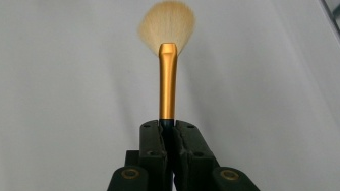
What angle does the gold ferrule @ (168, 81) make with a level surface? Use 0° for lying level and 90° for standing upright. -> 23 degrees.
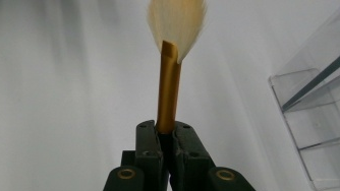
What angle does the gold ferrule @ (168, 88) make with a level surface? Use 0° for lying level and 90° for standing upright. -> 46 degrees.
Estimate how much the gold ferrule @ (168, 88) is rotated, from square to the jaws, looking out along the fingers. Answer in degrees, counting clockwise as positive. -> 0
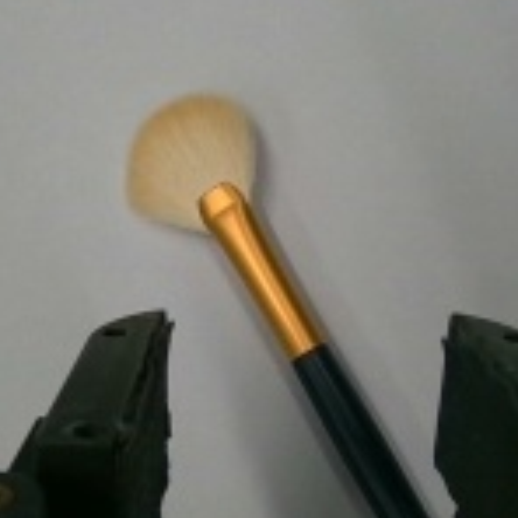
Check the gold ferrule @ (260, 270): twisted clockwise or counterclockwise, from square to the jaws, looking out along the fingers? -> CCW.
